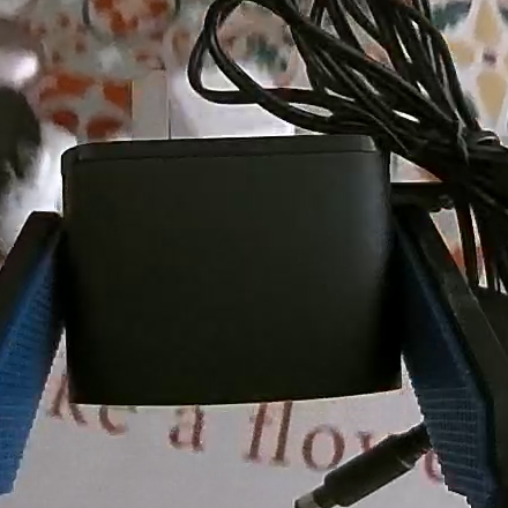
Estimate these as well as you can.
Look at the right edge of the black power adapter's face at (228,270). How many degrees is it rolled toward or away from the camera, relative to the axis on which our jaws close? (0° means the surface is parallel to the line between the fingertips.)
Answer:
0°
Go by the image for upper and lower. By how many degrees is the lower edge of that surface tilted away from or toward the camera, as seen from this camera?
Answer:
2° away
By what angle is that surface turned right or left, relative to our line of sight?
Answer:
0°
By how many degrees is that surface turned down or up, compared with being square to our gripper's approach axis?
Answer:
31° up
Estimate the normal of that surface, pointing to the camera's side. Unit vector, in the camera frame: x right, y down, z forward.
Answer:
x=0.04, y=0.01, z=-1.00
